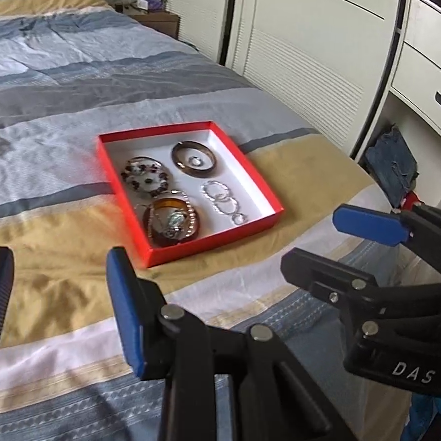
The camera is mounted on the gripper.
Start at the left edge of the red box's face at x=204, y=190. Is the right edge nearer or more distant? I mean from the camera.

more distant

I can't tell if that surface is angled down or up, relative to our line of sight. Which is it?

up

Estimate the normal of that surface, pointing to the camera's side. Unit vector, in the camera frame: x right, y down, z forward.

[0.36, -0.62, -0.70]

